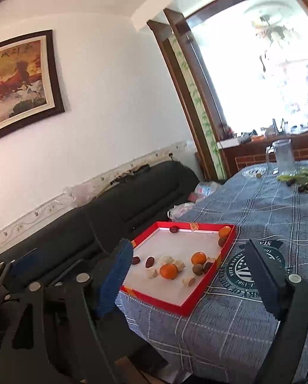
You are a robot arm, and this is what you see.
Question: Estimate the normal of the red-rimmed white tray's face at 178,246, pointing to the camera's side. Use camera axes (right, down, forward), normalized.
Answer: x=-0.30, y=-0.93, z=-0.23

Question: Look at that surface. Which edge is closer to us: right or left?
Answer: right

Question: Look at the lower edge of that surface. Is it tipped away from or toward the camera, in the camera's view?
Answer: toward

